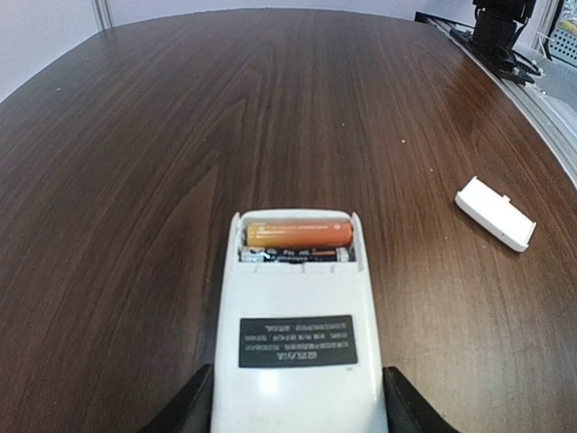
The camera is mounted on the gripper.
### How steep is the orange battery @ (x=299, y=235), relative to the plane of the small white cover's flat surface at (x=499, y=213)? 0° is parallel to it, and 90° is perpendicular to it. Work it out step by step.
Ends: right (x=352, y=233); left (x=246, y=236)
Axis, left to right (right, down, forward): (1.00, -0.03, 0.05)
Other normal: (0.04, -0.67, -0.74)
Result: 2°

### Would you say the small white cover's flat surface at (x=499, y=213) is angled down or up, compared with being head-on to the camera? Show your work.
Normal (right, down, forward): (0.04, -0.67, -0.74)
Result: up

